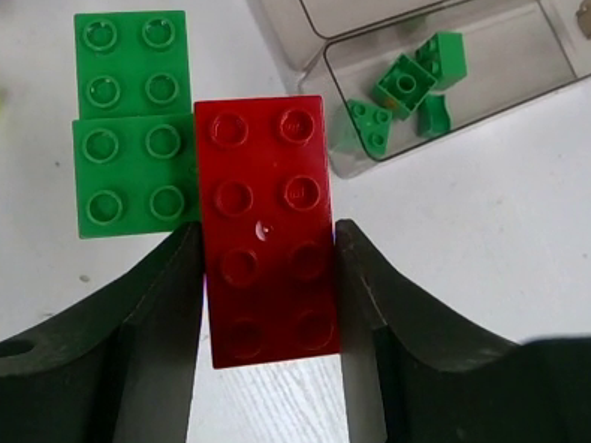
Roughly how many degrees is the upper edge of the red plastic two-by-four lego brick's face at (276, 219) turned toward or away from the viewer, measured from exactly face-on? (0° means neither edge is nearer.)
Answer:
Away from the viewer by 2°.
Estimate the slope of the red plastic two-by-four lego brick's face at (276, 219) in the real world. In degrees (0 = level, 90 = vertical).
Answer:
9°.
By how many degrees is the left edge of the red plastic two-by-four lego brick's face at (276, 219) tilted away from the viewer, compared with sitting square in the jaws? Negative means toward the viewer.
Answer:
-8
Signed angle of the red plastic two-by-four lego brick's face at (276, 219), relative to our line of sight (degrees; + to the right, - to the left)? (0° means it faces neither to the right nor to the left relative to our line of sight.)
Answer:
6
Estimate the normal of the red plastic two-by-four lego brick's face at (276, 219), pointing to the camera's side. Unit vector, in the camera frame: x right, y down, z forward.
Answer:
[0.13, -0.02, -0.99]
